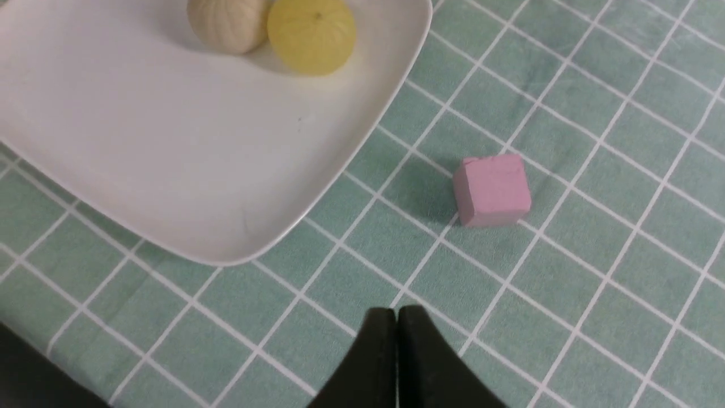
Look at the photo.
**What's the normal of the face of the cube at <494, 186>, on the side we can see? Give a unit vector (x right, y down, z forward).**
(0.02, -0.30, -0.95)

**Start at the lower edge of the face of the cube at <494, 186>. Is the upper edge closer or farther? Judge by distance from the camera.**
Farther

